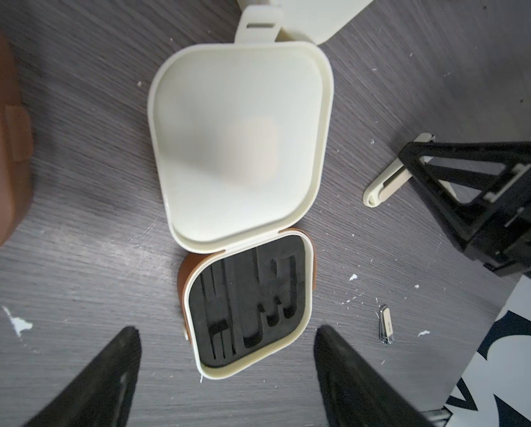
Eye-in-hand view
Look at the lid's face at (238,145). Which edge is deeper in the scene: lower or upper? The lower edge
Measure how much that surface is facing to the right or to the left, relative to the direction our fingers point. 21° to the right
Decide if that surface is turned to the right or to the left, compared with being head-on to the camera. To the right
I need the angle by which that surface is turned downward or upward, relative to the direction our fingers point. 2° downward
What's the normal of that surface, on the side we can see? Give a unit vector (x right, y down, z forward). (0.49, 0.47, -0.73)
